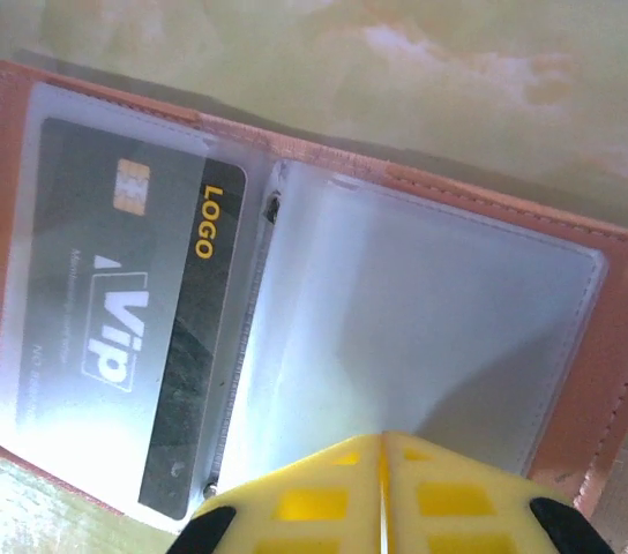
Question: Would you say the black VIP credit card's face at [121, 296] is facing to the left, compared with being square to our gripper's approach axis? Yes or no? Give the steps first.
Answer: Normal (right, down, forward): (-0.38, 0.14, -0.92)
Fingers: (0.12, -0.42, 0.90)
Result: yes

